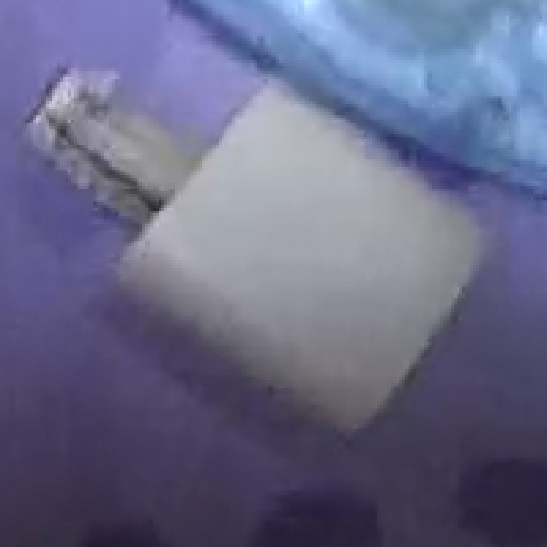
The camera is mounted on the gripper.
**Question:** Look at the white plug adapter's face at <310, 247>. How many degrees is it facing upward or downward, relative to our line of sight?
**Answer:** 10 degrees up

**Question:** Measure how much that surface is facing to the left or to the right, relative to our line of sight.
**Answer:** 23 degrees right

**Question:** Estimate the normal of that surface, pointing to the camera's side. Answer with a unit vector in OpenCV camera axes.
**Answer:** (0.36, -0.14, -0.92)

